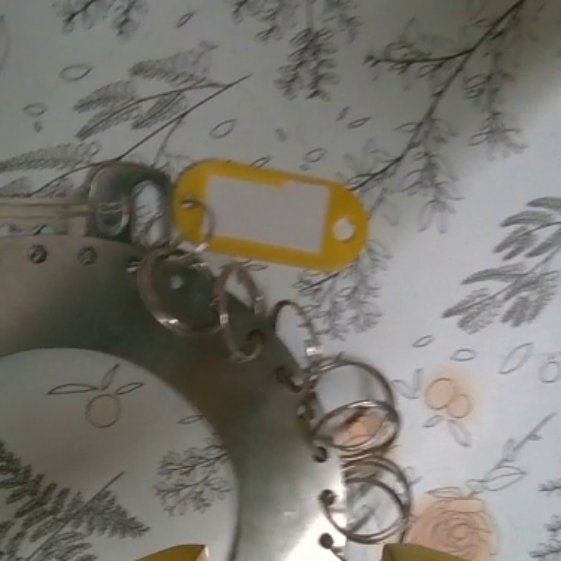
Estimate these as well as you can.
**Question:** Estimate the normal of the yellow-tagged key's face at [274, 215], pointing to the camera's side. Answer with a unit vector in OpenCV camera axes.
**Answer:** (0.13, -0.07, -0.99)

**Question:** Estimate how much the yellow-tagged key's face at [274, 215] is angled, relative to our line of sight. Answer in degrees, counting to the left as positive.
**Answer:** -7

